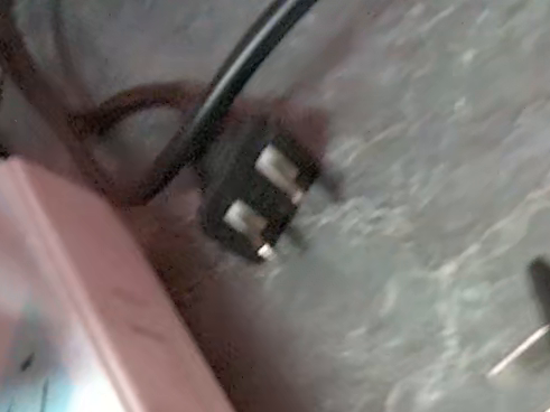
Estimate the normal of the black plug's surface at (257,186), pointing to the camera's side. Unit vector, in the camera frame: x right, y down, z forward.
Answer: (0.07, 0.21, -0.97)
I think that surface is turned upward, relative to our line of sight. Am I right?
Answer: No
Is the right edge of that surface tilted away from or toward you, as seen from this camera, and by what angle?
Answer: Away from me by 3 degrees
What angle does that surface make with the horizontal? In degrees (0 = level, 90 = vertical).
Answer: 67 degrees
